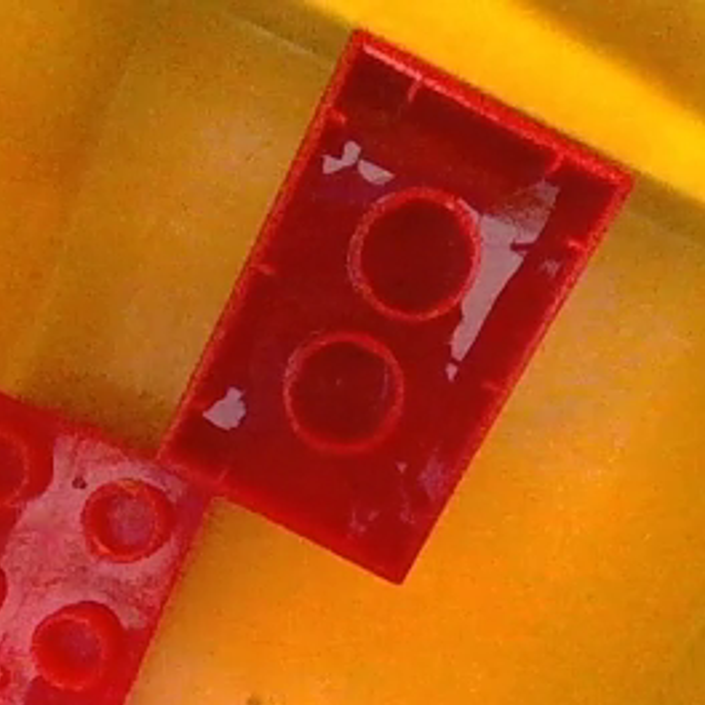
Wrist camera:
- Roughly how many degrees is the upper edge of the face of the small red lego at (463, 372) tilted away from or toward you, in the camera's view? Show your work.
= Normal (right, down, forward): [0.01, 0.08, -1.00]
Result: Toward by 6 degrees
